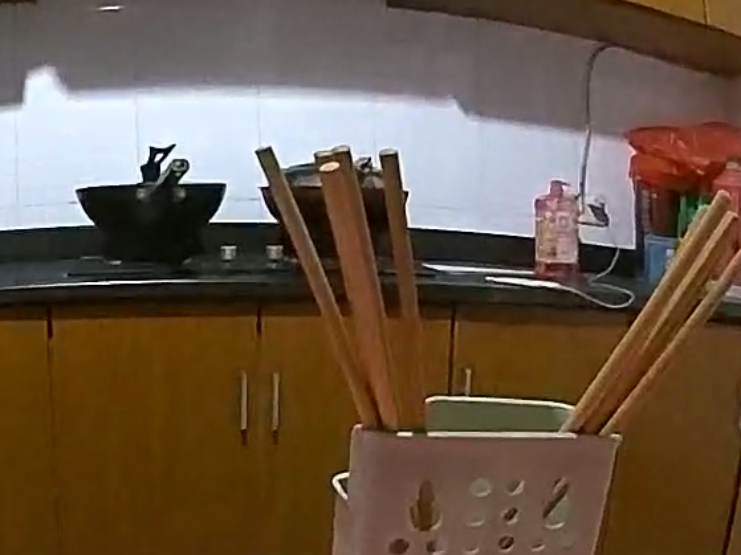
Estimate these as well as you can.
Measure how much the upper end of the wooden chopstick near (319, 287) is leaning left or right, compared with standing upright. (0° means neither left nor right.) 22° left
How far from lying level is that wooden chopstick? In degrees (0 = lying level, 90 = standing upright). 66°
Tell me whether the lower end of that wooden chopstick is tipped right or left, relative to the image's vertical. Right
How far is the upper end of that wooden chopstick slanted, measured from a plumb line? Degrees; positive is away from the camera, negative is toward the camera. -11
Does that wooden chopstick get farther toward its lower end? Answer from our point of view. Yes
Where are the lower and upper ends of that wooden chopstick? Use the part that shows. (371, 429) and (262, 147)
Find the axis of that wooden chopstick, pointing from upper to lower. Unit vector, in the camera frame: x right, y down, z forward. x=0.32, y=0.92, z=0.23
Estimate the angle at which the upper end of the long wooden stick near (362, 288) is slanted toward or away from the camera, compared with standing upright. 25° toward
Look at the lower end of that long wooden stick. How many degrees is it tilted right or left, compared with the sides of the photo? 11° right
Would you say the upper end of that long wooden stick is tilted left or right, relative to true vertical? Left
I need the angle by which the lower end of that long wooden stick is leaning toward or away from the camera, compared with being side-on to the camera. 28° away
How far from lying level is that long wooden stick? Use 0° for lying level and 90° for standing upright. 63°
